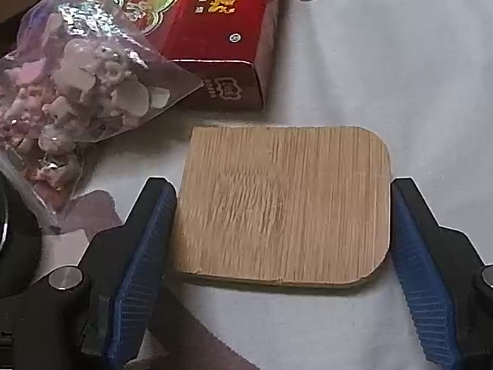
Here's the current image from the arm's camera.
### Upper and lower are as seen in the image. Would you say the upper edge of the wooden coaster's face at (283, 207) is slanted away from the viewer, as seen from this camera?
yes

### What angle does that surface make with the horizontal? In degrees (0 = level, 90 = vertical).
3 degrees

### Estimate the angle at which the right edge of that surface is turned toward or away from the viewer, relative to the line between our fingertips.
toward the viewer by 7 degrees

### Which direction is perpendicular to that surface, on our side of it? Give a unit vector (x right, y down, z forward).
(-0.19, -0.34, -0.92)

